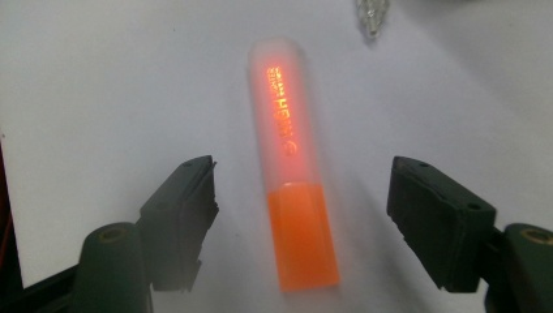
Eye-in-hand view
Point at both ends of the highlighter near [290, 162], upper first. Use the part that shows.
[270, 39] and [310, 288]
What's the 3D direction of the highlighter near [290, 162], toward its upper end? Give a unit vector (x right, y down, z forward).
[-0.13, -0.93, 0.33]
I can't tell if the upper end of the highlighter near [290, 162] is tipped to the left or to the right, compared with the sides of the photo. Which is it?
To the left.
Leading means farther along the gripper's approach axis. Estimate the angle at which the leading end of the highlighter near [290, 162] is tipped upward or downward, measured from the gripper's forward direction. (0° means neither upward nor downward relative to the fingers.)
52° upward.
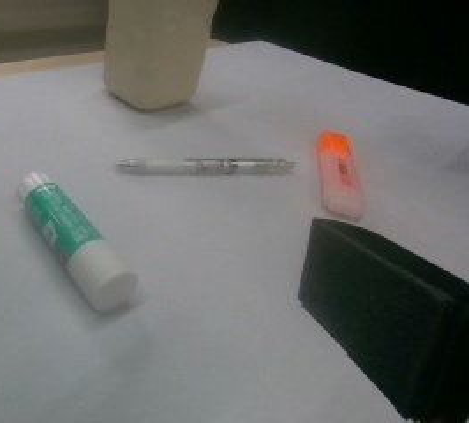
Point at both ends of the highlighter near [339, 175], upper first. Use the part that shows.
[330, 131] and [347, 220]
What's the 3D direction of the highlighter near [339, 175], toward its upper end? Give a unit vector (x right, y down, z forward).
[0.09, -0.60, 0.80]
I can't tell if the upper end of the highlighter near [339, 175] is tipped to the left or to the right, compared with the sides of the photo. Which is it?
To the left.
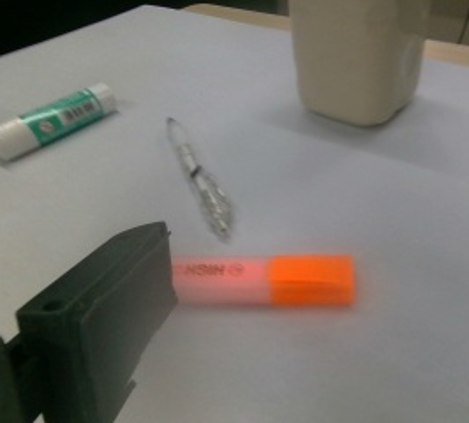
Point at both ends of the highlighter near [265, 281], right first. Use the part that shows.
[353, 279] and [172, 283]
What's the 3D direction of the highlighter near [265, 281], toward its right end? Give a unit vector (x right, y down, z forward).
[0.97, -0.03, -0.24]
